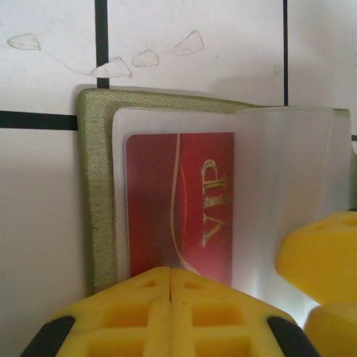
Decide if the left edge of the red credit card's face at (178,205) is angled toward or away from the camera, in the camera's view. Toward
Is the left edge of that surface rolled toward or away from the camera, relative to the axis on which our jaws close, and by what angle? 38 degrees toward
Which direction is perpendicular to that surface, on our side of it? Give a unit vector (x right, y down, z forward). [0.65, 0.05, -0.76]
